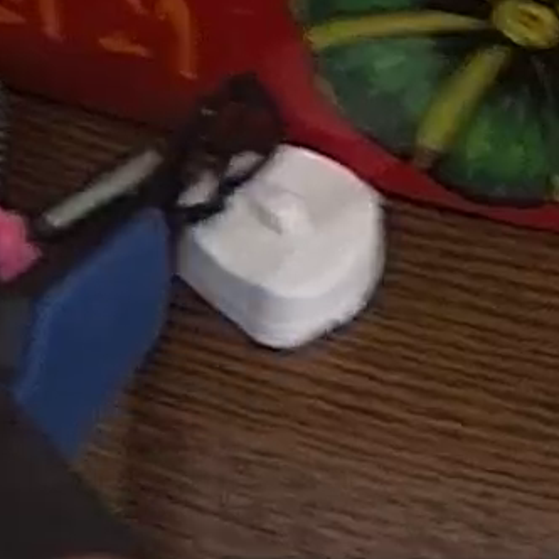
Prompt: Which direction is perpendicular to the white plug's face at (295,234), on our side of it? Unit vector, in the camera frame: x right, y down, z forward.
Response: x=0.03, y=-0.51, z=-0.86

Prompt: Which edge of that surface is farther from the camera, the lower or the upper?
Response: Upper.

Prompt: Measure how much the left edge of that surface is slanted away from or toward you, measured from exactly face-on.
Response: 3 degrees toward.

